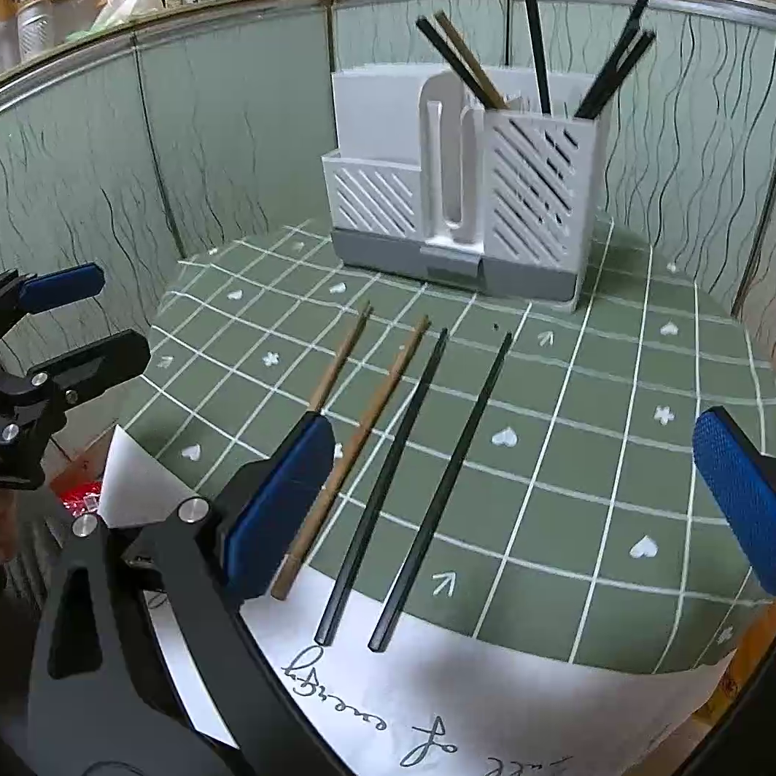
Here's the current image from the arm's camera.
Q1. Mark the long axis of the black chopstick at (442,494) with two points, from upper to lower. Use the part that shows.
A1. (510,332) and (374,651)

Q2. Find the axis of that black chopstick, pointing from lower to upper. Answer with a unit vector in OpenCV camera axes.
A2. (0.45, -0.72, 0.52)

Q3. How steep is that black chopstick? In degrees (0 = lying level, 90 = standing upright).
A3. 1°.

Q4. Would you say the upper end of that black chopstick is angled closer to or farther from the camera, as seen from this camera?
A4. Farther.

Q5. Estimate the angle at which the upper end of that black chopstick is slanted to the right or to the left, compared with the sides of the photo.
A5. Right by 23°.

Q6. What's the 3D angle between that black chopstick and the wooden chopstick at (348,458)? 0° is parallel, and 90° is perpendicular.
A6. 2°.

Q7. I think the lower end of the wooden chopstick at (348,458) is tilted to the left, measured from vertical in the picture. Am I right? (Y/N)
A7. Y

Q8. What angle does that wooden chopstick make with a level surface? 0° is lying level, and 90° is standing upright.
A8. 1°.

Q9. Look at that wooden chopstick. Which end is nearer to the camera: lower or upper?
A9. Lower.

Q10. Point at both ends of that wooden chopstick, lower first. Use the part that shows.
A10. (275,598) and (428,317)

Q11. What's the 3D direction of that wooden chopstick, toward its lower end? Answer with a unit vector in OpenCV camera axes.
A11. (-0.42, 0.73, -0.54)

